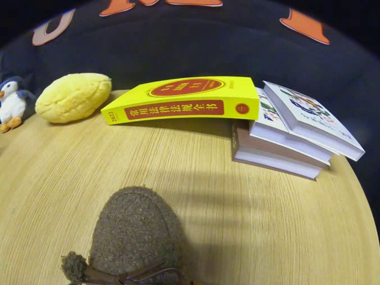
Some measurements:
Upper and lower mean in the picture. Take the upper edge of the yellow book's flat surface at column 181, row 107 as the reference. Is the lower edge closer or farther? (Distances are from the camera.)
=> farther
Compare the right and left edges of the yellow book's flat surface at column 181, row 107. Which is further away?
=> left
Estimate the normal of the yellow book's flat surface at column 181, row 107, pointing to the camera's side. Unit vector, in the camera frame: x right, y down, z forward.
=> [-0.25, 0.45, -0.85]
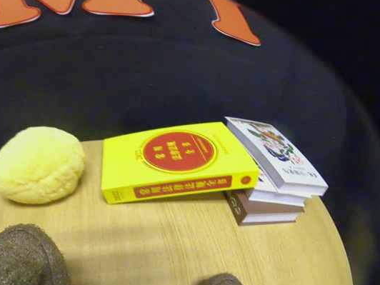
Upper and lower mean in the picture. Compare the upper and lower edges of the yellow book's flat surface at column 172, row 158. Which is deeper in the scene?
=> upper
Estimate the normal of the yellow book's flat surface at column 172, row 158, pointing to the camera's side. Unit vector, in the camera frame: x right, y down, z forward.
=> [-0.05, -0.83, -0.56]
